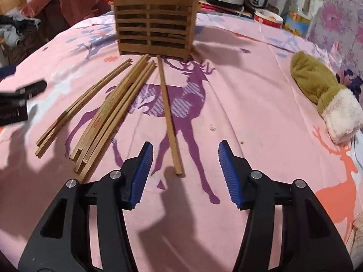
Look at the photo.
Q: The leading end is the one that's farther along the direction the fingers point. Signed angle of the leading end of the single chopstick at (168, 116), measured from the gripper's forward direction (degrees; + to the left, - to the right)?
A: 14
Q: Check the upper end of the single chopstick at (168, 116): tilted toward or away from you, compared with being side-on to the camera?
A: Away from me
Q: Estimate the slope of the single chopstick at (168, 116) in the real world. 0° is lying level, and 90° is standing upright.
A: 0°
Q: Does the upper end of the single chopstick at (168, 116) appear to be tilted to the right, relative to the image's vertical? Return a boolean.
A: False
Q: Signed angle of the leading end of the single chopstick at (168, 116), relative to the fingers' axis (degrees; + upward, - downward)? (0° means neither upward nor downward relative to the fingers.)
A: 33
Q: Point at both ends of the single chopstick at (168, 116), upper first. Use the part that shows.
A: (158, 55) and (180, 177)
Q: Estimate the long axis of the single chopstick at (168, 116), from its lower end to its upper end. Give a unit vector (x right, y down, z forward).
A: x=-0.19, y=-0.84, z=0.51
